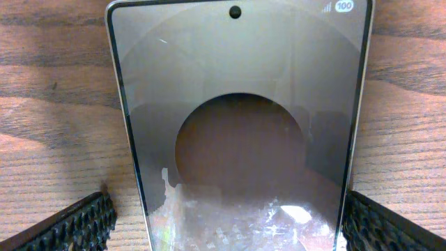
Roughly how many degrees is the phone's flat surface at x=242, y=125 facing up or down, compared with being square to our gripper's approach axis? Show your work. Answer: Normal (right, down, forward): (-0.01, 0.35, -0.94)
Fingers: (0.01, -0.44, 0.90)
Result: up by 5°
